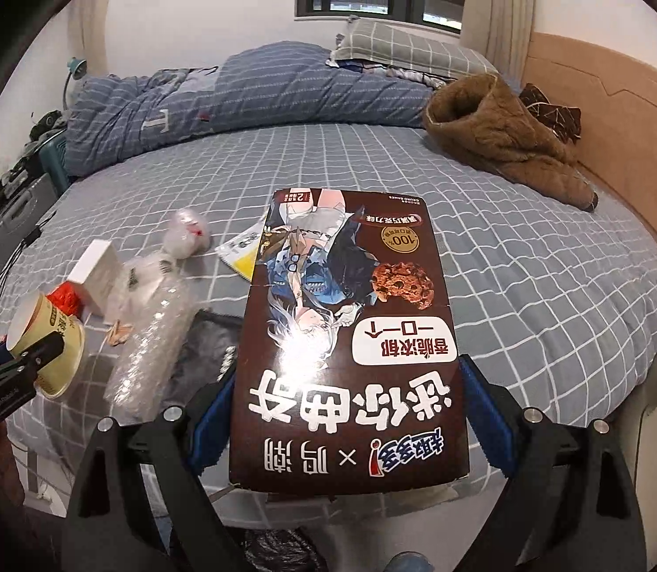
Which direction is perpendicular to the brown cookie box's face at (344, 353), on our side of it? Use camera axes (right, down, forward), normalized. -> [0.02, -0.52, -0.85]
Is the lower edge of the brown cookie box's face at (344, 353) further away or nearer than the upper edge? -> Nearer
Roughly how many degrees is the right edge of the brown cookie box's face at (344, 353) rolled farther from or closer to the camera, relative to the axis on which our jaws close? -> 6° farther from the camera
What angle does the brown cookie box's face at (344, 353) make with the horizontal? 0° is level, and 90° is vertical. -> 13°
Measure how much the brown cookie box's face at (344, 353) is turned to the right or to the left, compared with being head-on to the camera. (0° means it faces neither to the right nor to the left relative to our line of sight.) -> 4° to the right
